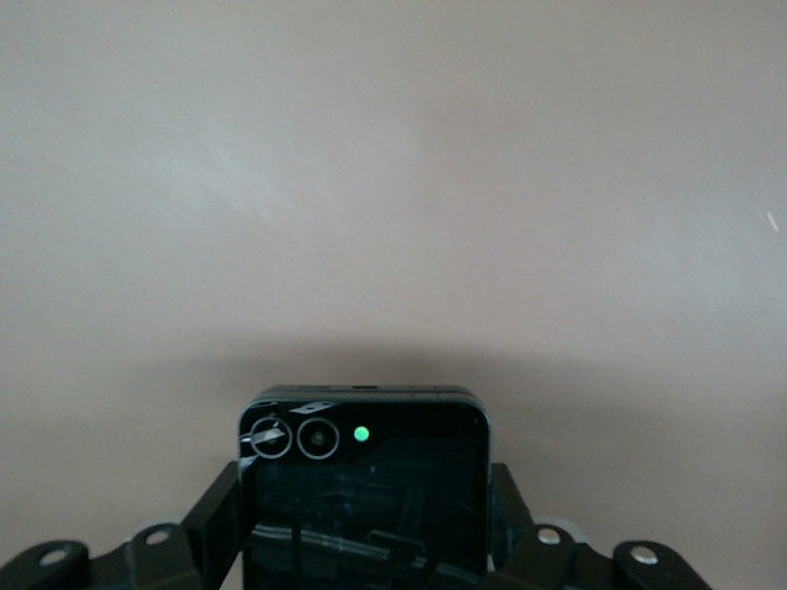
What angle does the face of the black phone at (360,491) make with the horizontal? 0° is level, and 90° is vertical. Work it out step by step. Normal (right, down, forward): x=-0.01, y=0.01, z=-1.00
Up: x=0.10, y=0.06, z=-0.99
Result: 7 degrees.
